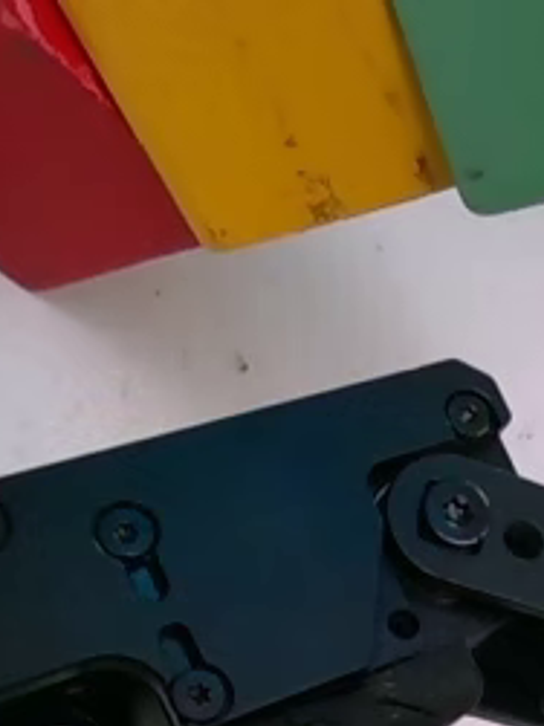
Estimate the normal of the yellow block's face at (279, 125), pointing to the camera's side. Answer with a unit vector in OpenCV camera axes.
(-0.39, 0.58, -0.72)

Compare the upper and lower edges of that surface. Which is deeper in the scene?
The lower edge.

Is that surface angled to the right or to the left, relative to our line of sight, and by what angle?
To the left by 26 deg.

